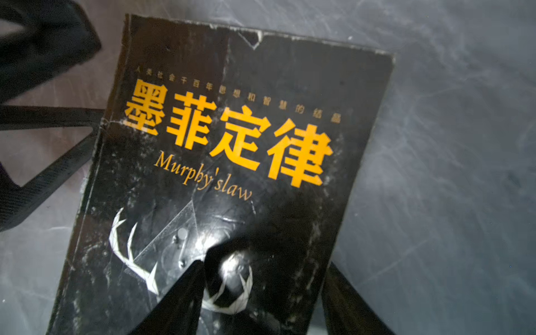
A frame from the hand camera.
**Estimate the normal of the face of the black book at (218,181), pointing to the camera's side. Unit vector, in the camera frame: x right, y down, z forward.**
x=-0.19, y=-0.02, z=-0.98

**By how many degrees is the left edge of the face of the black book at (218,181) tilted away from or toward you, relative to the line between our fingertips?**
Away from me by 13°.

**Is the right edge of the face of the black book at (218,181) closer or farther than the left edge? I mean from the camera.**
Closer.

